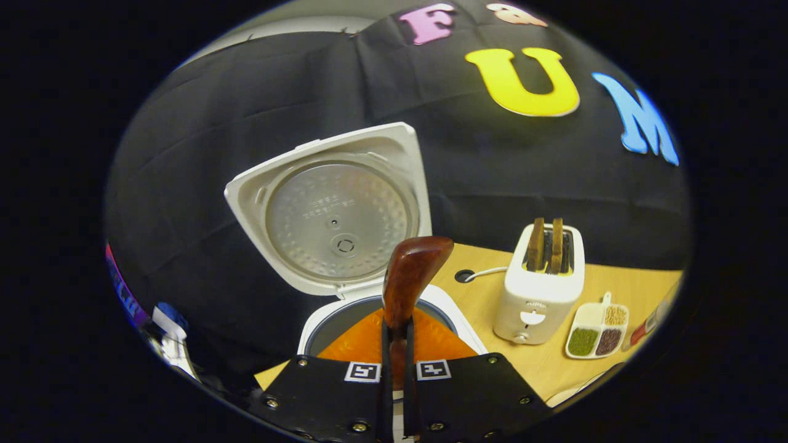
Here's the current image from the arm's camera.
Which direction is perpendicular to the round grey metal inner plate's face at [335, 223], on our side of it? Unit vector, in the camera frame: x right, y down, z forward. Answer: [0.17, 0.47, -0.87]
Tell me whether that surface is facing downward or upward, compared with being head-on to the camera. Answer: Down.
